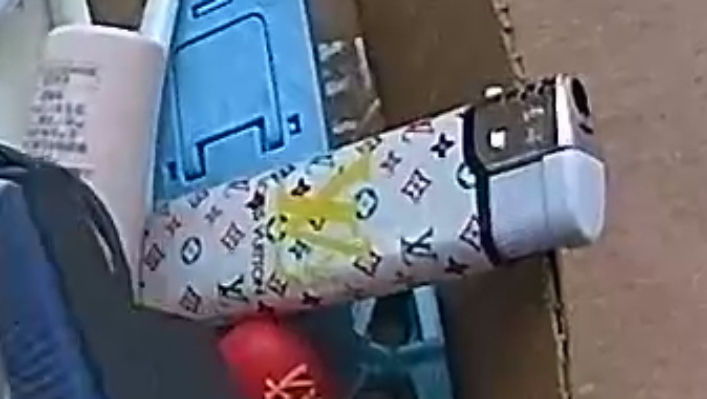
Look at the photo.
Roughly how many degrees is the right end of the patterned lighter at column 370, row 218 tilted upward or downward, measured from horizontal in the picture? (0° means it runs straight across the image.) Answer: 17° up
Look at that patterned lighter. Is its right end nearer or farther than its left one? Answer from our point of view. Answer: nearer
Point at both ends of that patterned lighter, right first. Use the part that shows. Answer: column 599, row 143 and column 136, row 281
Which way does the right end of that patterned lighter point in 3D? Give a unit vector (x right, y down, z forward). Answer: (0.78, -0.22, -0.58)
